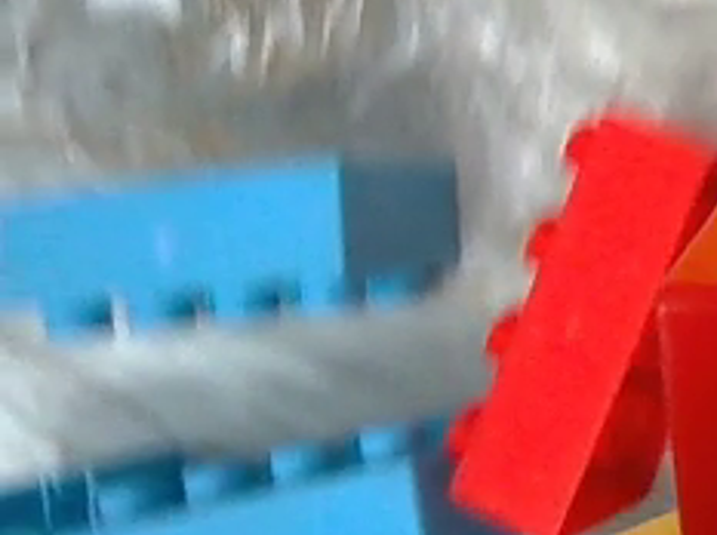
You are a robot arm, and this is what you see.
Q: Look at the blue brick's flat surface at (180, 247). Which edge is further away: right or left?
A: the left edge
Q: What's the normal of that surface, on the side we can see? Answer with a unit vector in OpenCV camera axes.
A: [-0.59, 0.03, -0.80]
